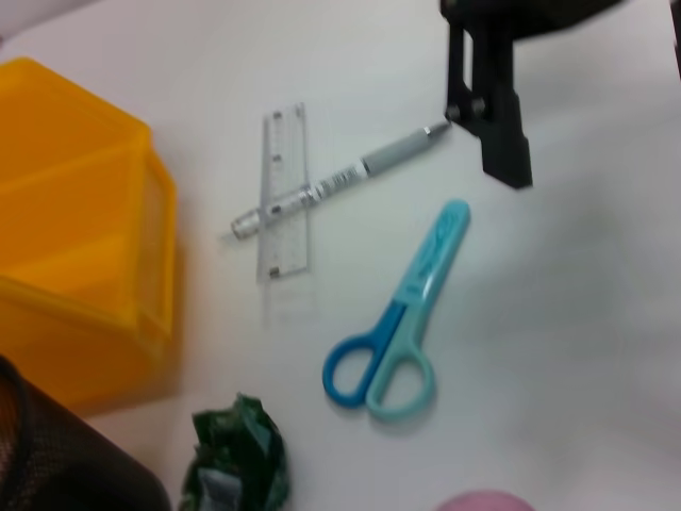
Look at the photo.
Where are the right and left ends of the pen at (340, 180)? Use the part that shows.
(451, 127) and (233, 231)

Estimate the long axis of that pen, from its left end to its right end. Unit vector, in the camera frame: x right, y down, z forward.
[0.90, -0.43, 0.04]

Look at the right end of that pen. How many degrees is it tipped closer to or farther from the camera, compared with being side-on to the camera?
Farther by 5 degrees.

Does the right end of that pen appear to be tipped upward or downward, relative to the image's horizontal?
Up.

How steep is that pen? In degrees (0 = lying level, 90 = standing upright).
1 degree.

